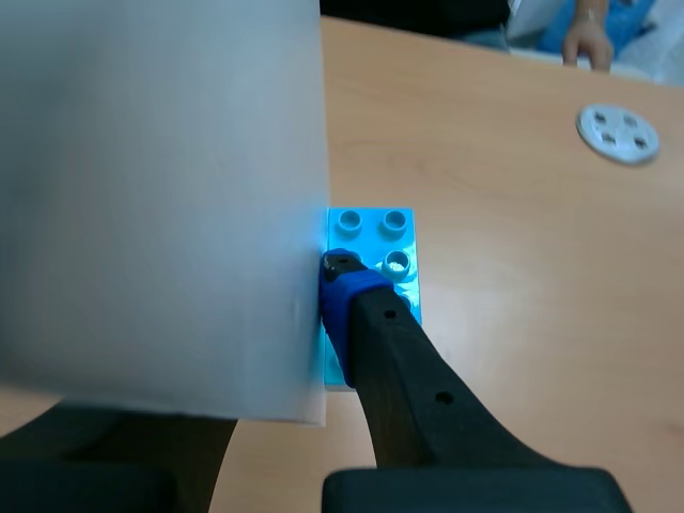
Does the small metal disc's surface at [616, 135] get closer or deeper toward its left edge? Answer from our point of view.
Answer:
closer
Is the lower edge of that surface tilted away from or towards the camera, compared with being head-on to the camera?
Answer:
towards
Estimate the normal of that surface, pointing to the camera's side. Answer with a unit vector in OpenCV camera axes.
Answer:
[0.10, -0.51, -0.85]
